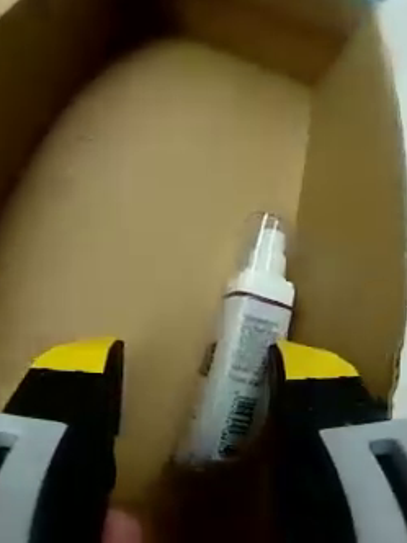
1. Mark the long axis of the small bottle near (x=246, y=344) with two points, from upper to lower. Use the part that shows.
(x=276, y=215) and (x=207, y=469)
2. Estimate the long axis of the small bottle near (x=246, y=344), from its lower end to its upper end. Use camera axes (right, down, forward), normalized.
[0.28, -0.91, 0.31]
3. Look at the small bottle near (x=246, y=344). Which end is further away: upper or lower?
Upper
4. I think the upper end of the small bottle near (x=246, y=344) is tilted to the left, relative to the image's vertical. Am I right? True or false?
False
